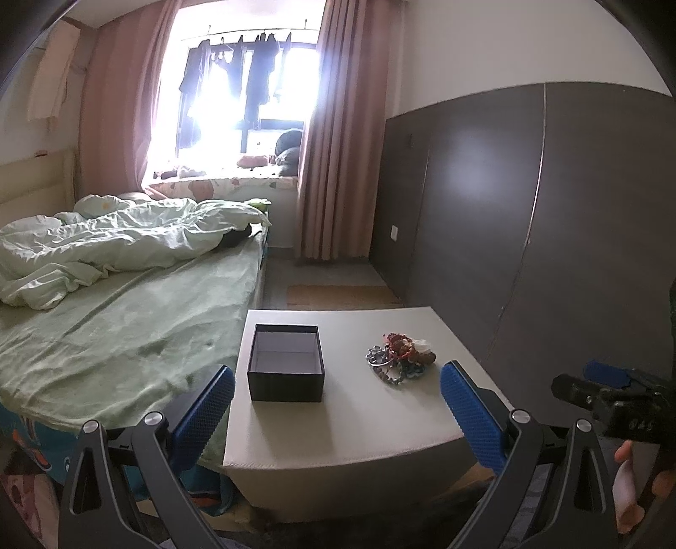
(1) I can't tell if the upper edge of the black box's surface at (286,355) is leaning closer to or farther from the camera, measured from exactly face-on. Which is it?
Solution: farther from the camera
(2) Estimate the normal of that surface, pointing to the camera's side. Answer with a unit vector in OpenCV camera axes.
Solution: [0.04, -0.90, -0.43]
